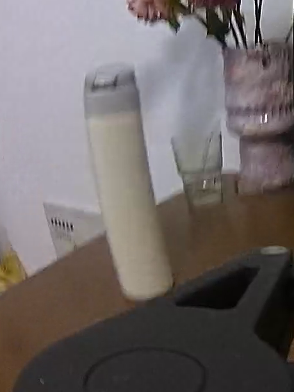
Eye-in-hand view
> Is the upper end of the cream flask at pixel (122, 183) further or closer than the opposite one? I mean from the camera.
Closer
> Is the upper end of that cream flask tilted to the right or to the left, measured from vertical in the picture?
Left
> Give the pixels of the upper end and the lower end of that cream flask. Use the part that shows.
(107, 65) and (151, 298)
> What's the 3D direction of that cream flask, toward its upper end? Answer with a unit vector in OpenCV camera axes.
x=-0.17, y=-0.94, z=-0.29
